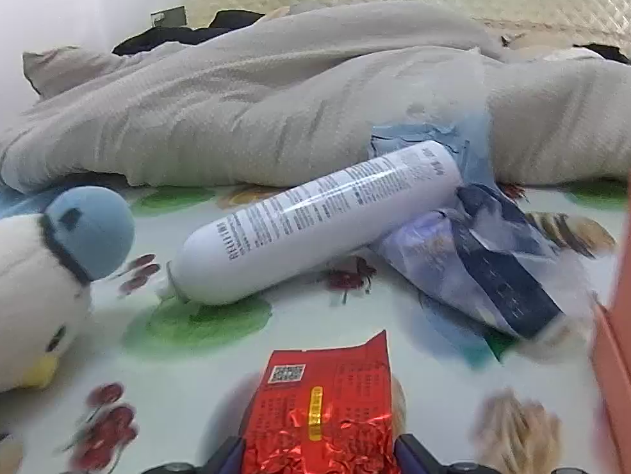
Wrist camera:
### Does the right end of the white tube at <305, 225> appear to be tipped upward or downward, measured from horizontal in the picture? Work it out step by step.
Ends: right <455, 163>; left <159, 296>
Result: Upward.

